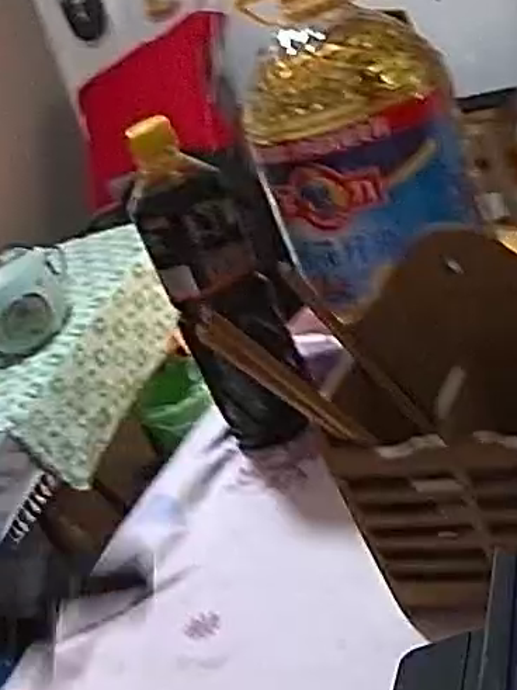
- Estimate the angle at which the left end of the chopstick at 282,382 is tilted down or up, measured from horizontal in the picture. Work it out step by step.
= Ends: left 195,314; right 371,447
Result: up by 37°
